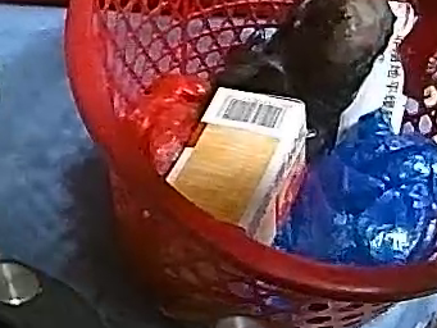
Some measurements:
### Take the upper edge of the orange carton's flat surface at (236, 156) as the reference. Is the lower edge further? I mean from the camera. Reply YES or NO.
NO

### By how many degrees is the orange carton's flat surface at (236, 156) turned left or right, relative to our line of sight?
Left by 5°

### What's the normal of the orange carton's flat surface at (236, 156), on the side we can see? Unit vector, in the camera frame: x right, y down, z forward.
[-0.08, -0.66, -0.75]

